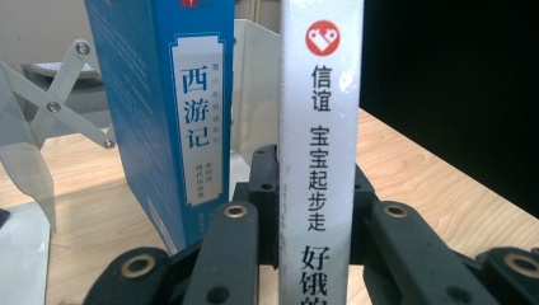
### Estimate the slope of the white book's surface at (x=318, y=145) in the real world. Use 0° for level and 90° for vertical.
66 degrees

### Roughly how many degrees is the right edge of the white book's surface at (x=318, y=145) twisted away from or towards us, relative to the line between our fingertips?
towards by 1 degree

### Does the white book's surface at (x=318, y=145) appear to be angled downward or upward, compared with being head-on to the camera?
down

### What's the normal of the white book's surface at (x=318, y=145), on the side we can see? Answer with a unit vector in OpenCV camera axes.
[-0.02, 0.21, -0.98]

